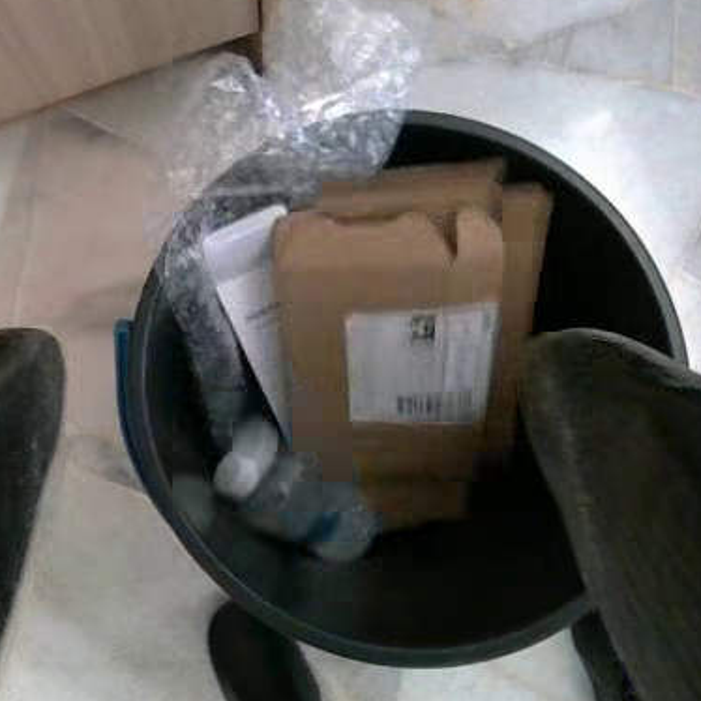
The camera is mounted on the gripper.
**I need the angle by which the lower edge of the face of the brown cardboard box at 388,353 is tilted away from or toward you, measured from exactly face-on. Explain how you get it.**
Normal (right, down, forward): (0.05, 0.70, -0.71)
Result: 45 degrees away

